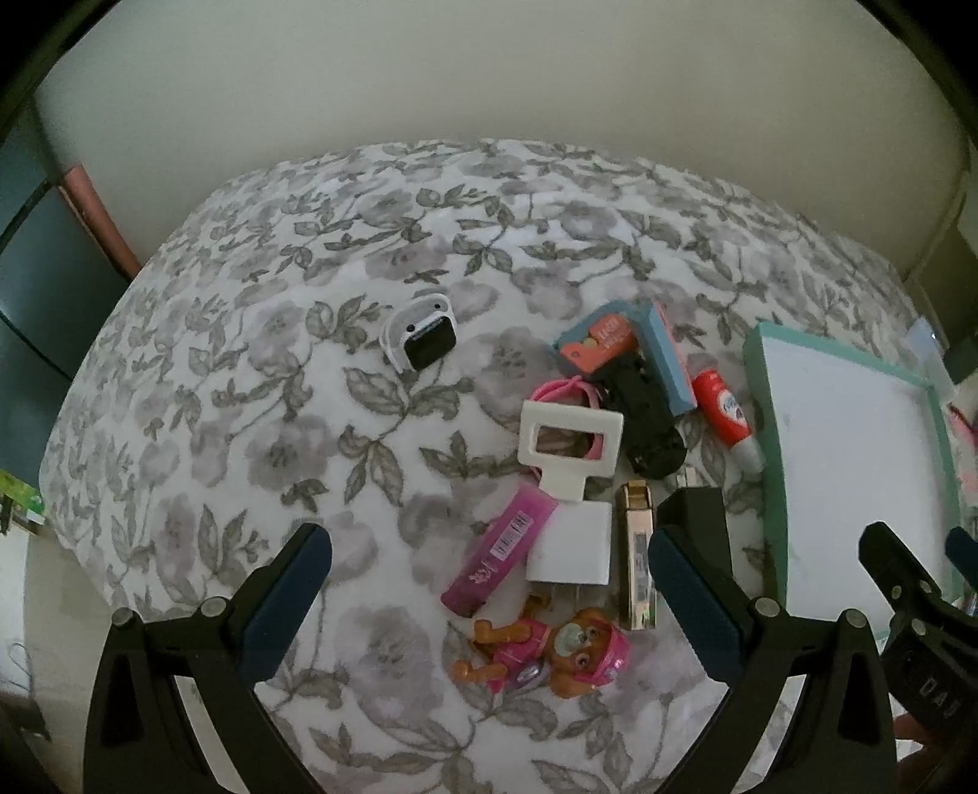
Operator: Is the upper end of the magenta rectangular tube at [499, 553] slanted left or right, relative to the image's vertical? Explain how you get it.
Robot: Ends: upper [542, 491]; lower [454, 614]
Result: right
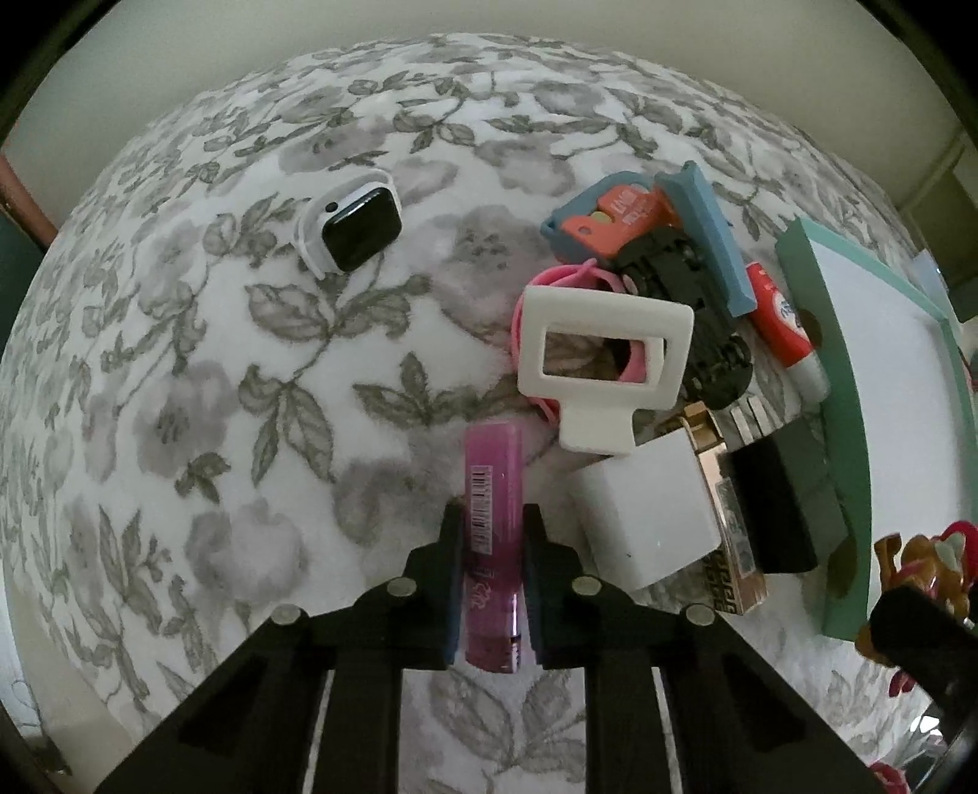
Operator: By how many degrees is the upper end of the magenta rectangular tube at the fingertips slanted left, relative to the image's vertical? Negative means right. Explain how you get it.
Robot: Ends: upper [494, 422]; lower [491, 673]
Result: -1
